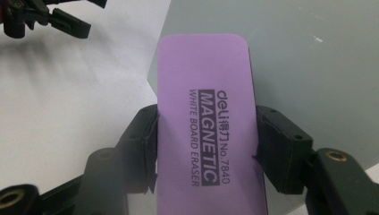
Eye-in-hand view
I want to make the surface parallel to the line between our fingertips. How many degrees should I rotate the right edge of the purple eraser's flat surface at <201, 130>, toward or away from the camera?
Turn it 1° away from the camera.
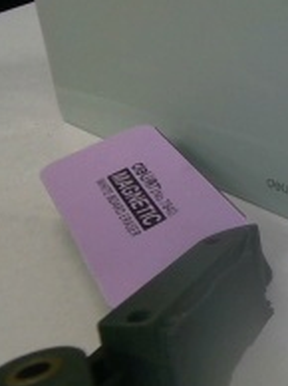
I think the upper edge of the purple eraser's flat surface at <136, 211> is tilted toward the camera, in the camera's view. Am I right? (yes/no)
No.
